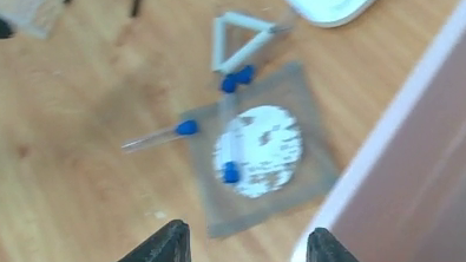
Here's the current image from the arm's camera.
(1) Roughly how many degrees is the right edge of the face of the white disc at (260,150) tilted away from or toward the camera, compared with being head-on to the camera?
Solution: toward the camera by 26 degrees
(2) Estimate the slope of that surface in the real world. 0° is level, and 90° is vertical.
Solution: 3 degrees
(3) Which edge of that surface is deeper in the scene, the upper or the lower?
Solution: the upper edge
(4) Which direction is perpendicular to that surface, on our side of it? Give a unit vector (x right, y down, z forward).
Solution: x=-0.46, y=-0.34, z=-0.82
